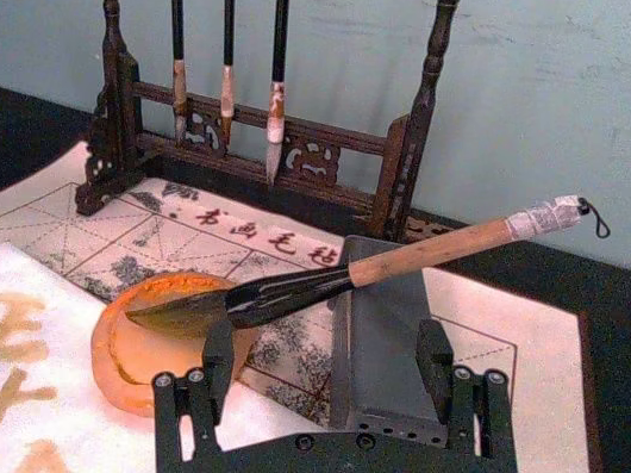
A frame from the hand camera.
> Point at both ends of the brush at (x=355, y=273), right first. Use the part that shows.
(x=591, y=206) and (x=130, y=335)
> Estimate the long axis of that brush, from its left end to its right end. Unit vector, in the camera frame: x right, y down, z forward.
x=0.86, y=-0.28, z=-0.42
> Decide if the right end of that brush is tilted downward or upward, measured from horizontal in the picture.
upward
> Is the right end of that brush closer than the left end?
yep
